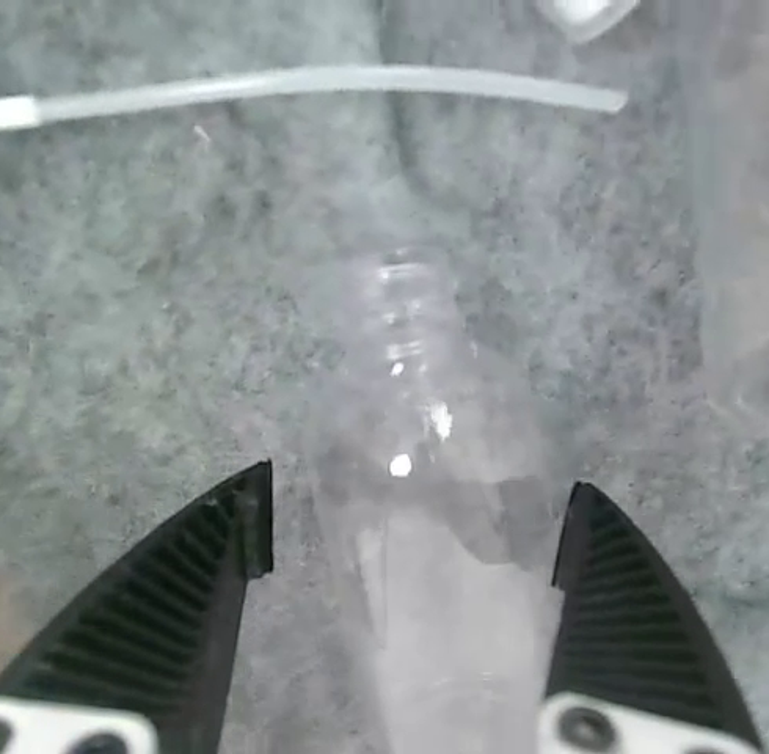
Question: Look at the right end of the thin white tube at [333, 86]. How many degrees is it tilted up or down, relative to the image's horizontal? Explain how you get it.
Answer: Ends: right [629, 78]; left [34, 94]
Result: Up by 2 deg.

